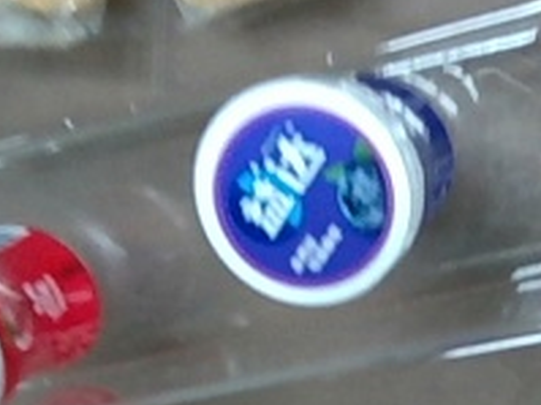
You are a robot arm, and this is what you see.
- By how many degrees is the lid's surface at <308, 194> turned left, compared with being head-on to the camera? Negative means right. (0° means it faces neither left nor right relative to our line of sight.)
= 17
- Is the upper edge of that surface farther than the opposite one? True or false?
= false
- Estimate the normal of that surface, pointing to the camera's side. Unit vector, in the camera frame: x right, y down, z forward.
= (-0.32, 0.16, -0.93)
